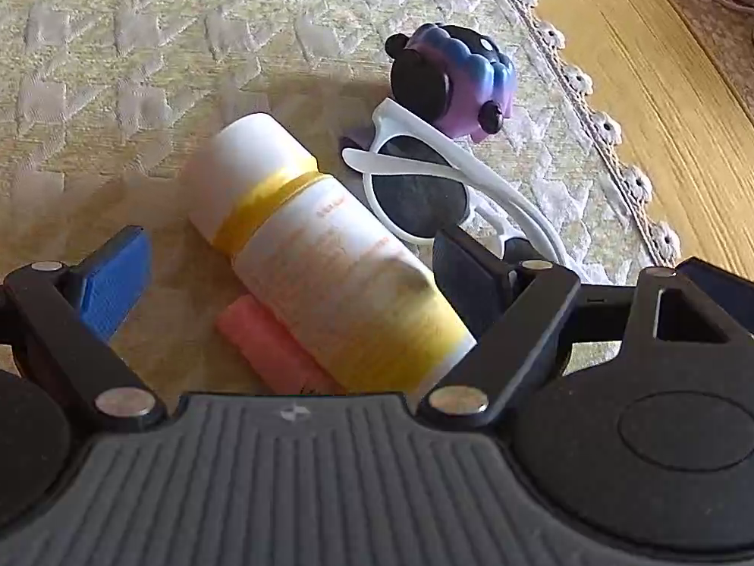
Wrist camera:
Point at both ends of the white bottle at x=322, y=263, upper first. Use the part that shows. x=214, y=136 and x=433, y=385
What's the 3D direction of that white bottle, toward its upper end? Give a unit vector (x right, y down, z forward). x=-0.67, y=-0.74, z=0.07
